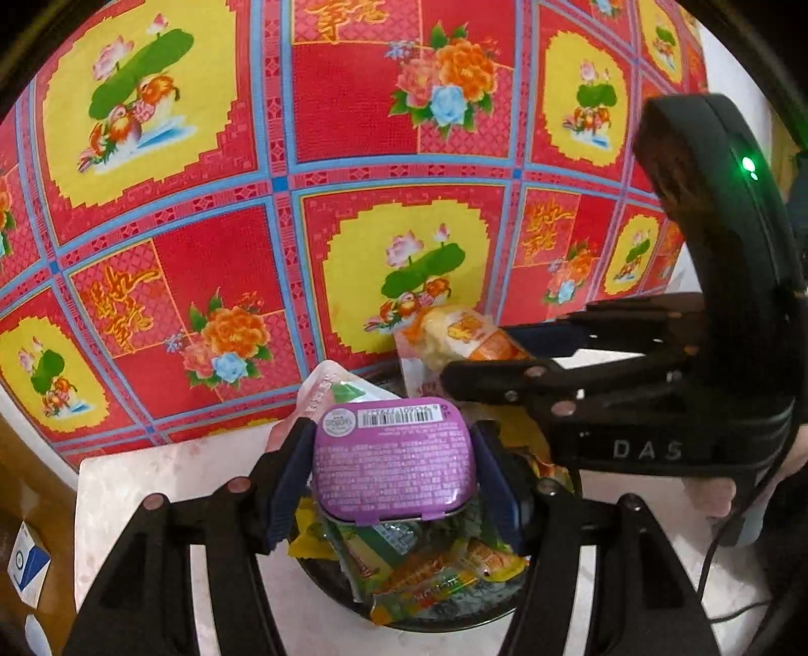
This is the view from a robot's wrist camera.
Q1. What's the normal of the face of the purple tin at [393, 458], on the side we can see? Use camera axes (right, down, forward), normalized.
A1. (0.06, -0.67, -0.74)

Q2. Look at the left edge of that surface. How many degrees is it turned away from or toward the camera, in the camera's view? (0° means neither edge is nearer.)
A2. Toward the camera by 2 degrees.

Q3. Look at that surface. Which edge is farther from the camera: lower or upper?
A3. The upper edge.

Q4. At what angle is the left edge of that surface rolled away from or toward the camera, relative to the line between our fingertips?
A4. Toward the camera by 1 degree.

